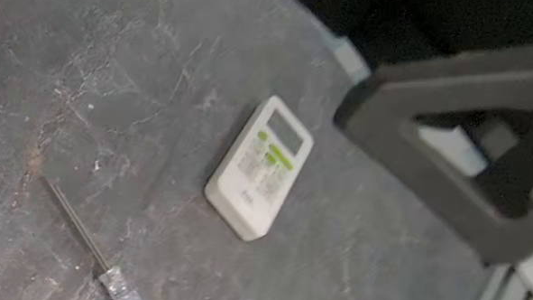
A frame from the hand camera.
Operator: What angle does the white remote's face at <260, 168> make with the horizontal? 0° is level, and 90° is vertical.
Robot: 1°
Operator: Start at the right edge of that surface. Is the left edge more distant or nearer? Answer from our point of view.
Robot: Nearer
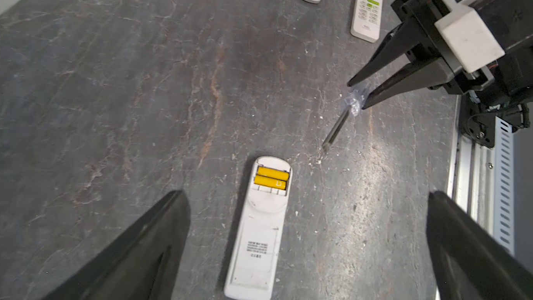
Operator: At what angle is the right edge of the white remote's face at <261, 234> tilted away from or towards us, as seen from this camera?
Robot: Away from us by 7°
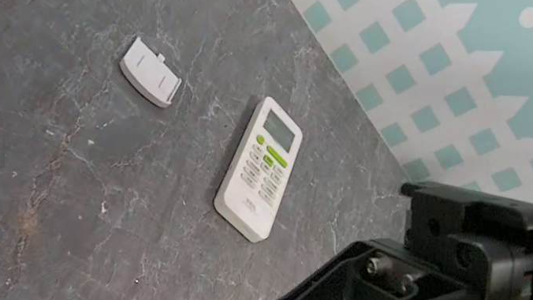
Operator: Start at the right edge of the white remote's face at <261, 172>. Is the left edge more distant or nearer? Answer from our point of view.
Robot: Nearer
